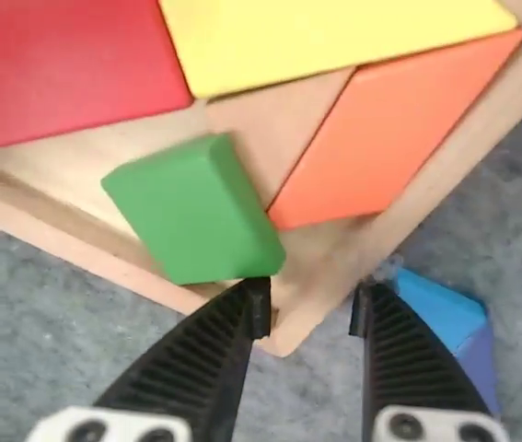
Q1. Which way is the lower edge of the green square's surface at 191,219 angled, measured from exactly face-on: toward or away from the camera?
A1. away from the camera

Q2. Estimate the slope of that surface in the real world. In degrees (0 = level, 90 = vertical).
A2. 11°

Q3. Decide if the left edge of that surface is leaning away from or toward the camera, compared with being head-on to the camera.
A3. away from the camera

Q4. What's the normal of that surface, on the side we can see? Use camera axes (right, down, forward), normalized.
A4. (-0.26, 0.59, -0.76)

